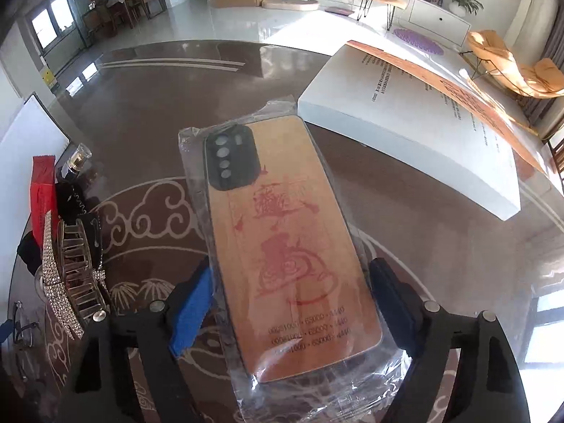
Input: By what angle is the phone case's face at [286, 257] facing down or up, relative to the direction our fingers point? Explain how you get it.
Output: Normal (right, down, forward): x=-0.03, y=-0.40, z=-0.92
Fingers: x=0.04, y=-0.30, z=0.95
Result: Up by 41 deg.
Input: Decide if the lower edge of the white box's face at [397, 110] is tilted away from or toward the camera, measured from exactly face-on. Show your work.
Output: Normal (right, down, forward): x=-0.08, y=-0.35, z=-0.93
Result: Toward.
